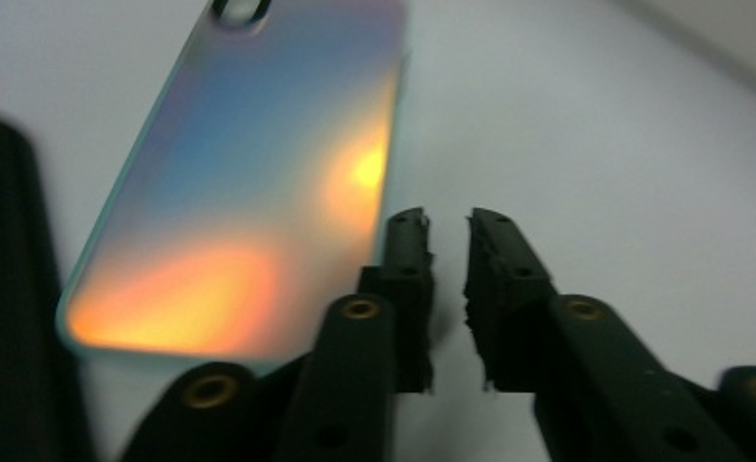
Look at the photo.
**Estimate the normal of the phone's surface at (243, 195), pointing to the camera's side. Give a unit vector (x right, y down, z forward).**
x=0.10, y=-0.47, z=-0.88

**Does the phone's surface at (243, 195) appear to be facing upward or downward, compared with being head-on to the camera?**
upward

